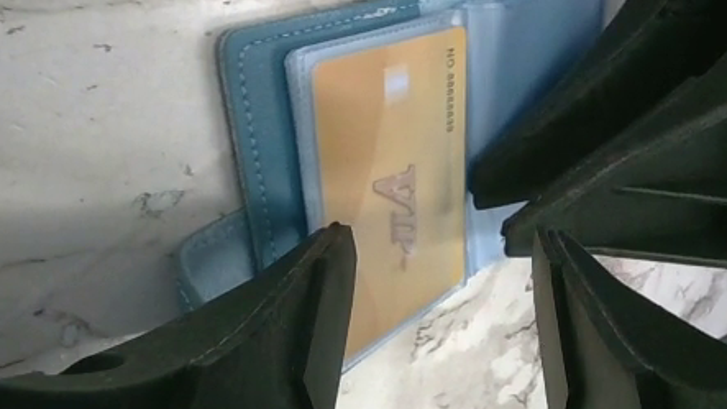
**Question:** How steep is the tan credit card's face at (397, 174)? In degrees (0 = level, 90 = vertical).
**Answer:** 1°

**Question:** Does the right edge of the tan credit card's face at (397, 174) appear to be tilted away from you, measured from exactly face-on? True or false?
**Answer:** true

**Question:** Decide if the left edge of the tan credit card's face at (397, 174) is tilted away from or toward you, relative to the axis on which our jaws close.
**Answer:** toward

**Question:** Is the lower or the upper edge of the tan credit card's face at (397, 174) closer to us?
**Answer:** upper

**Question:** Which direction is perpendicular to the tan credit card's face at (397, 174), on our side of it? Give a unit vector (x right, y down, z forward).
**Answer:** (0.65, 0.31, -0.69)

